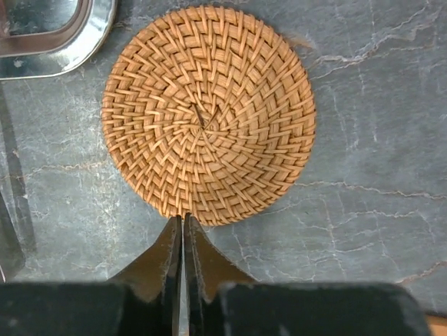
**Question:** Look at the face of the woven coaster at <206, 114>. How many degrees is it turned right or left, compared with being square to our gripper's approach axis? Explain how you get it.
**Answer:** Normal (right, down, forward): x=-0.02, y=0.25, z=-0.97
Fingers: x=-0.07, y=-0.74, z=0.67
Result: Left by 8 degrees.

